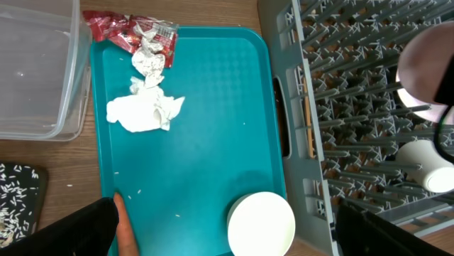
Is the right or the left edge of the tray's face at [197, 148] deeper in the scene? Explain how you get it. Normal (right, down, forward): x=0.27, y=-0.08, z=-0.96
Result: right
